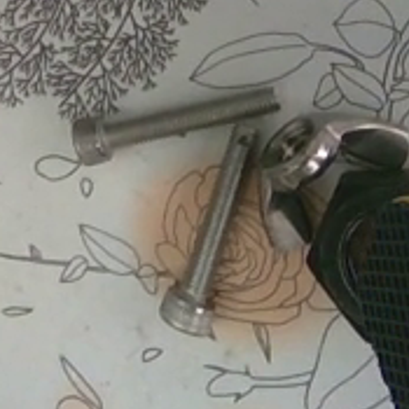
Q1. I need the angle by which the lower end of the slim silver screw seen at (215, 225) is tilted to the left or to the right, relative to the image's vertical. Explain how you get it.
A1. Ends: lower (181, 330); upper (247, 123)
Result: 18° left

